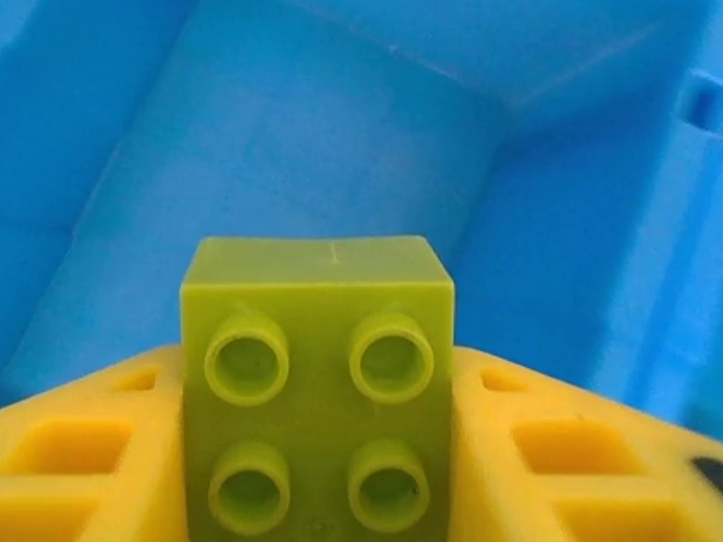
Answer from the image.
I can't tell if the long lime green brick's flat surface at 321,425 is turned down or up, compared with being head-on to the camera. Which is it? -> down
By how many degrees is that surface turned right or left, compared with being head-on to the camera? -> right by 2°
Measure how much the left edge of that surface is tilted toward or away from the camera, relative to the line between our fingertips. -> toward by 2°
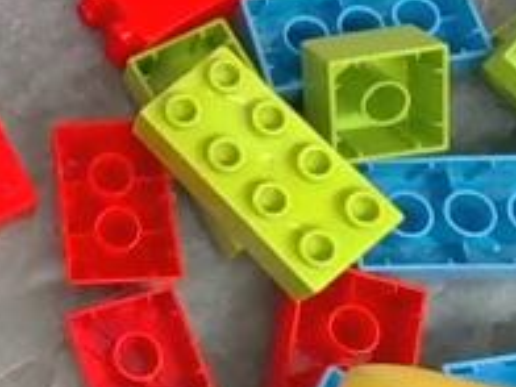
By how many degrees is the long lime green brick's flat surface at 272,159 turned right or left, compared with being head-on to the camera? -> right by 13°
